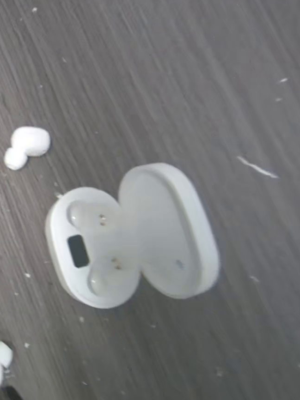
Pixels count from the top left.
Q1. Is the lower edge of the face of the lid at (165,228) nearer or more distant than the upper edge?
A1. More distant.

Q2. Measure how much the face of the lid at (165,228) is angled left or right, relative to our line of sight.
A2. Left by 44 deg.

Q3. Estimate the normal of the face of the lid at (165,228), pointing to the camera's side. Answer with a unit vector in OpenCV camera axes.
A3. x=-0.70, y=0.18, z=-0.69

